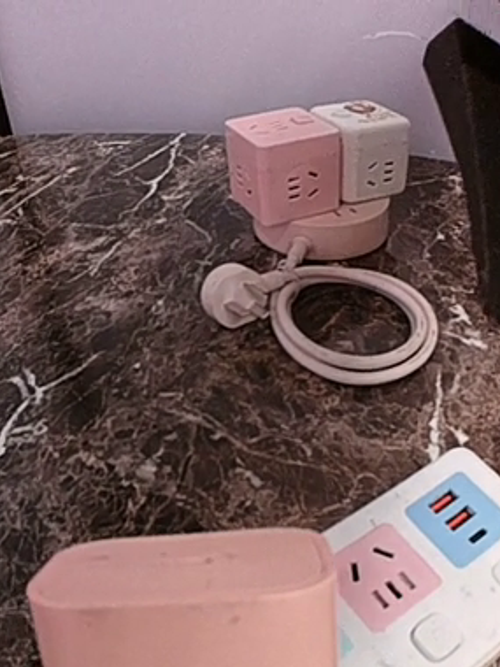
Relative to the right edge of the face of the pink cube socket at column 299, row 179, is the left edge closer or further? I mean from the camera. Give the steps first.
Normal (right, down, forward): [0.38, 0.56, -0.74]
Result: closer
